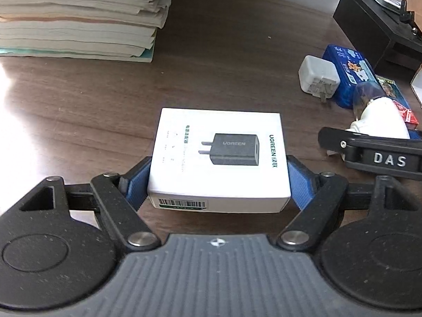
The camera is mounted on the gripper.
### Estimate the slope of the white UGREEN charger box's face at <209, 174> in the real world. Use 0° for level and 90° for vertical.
9 degrees

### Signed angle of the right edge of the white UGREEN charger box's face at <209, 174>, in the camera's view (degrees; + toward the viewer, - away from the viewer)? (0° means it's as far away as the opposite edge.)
-1

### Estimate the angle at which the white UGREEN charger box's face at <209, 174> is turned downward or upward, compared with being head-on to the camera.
upward by 26 degrees

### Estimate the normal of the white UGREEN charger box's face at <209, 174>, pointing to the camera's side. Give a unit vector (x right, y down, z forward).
[0.02, -0.49, -0.87]

